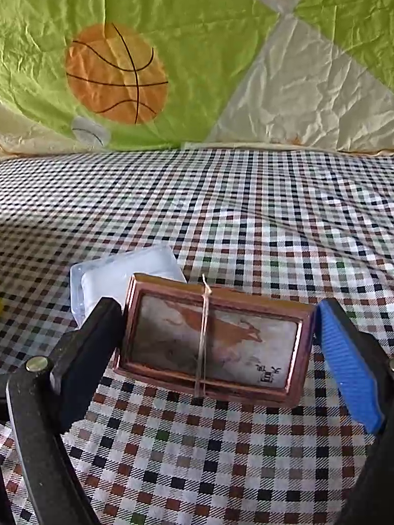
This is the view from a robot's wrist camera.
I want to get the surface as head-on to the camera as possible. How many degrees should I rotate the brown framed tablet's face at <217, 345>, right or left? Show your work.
Normal (right, down, forward): x=-0.08, y=-0.18, z=-0.98
Result: Turn it 1 degree right

